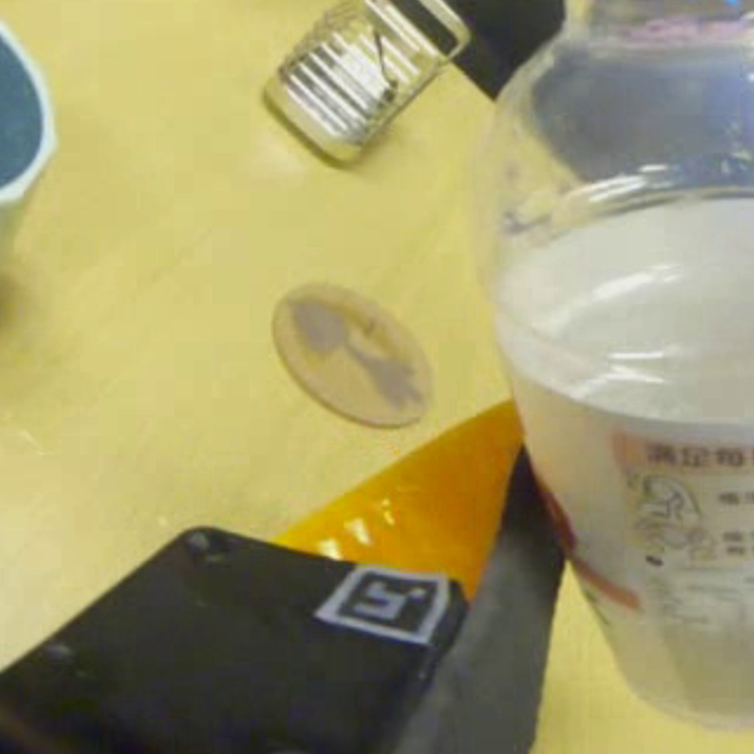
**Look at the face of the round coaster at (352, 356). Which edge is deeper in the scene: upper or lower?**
the upper edge

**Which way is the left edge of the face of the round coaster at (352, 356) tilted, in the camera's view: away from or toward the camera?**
toward the camera

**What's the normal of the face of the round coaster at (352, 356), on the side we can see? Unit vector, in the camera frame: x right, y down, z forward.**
x=0.52, y=-0.54, z=-0.66

